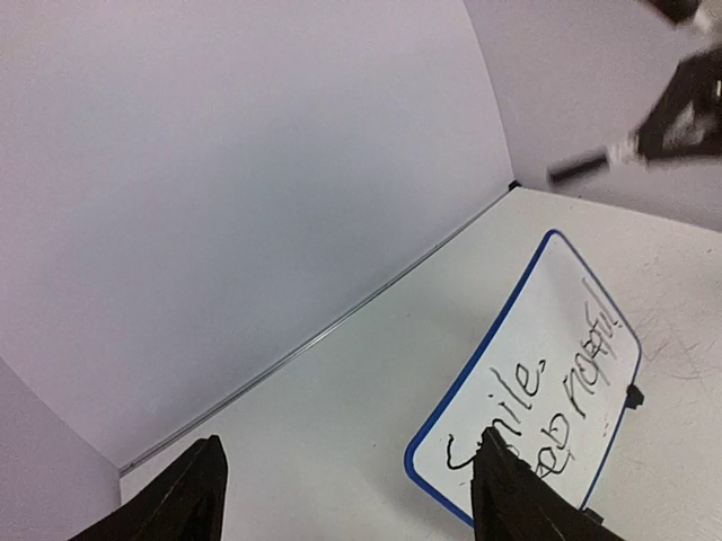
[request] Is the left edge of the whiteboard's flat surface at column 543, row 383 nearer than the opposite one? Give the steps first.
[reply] Normal (right, down, forward): [0.35, -0.31, -0.88]
Result: yes
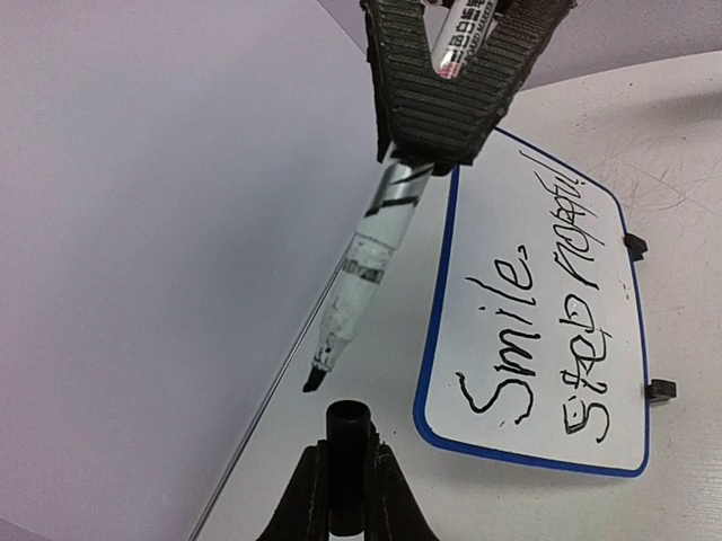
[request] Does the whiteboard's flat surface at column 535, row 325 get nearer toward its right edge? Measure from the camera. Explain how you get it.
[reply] Normal (right, down, forward): [0.27, -0.47, -0.84]
Result: no
